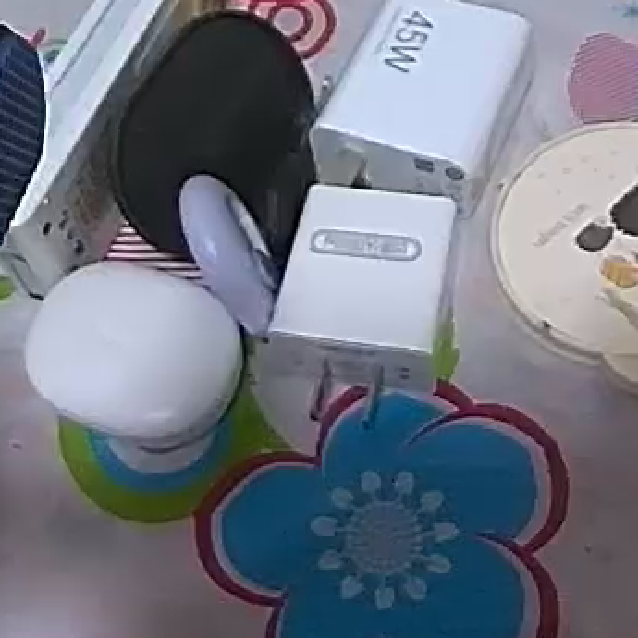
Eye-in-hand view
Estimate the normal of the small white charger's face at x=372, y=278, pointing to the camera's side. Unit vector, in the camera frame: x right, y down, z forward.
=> x=-0.12, y=-0.46, z=-0.88
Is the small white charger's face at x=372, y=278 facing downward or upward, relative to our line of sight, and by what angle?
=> up by 29°
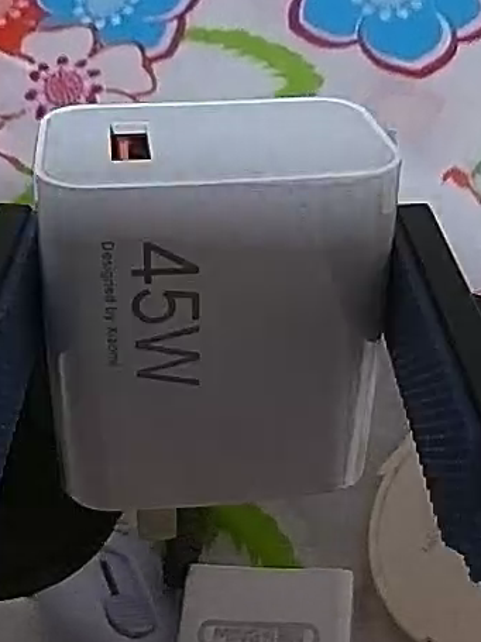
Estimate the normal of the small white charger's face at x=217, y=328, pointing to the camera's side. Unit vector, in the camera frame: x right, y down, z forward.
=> x=0.13, y=0.53, z=-0.84
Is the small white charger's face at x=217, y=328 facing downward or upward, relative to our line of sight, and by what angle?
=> down by 33°
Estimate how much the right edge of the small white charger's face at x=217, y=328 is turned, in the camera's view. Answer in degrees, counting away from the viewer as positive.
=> 7
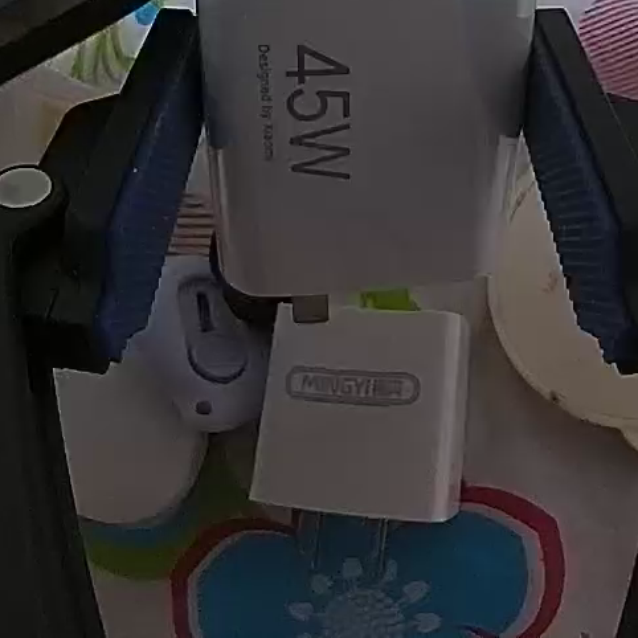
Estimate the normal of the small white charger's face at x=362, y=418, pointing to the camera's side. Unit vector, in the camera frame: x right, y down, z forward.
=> x=-0.27, y=-0.14, z=-0.95
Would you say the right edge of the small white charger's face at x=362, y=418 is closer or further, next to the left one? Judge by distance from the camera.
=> closer
